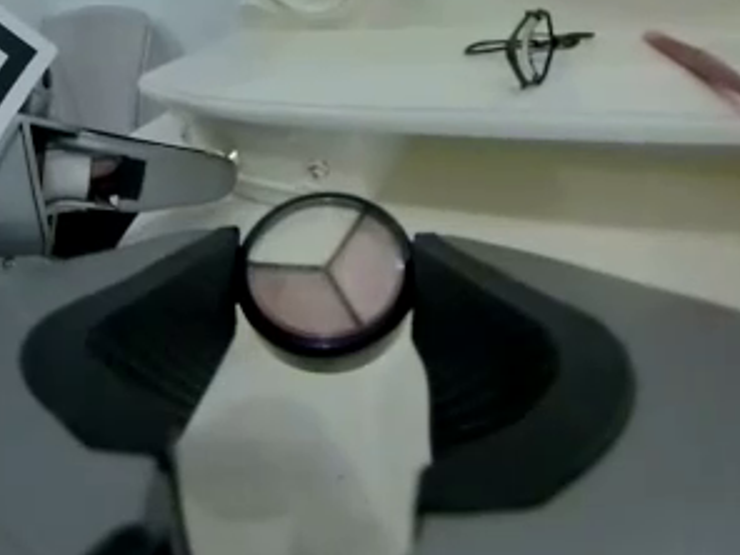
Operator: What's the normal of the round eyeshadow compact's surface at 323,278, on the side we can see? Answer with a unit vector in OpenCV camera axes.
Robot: x=0.04, y=-0.24, z=-0.97
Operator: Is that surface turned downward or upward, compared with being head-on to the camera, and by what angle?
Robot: Up by 14°.
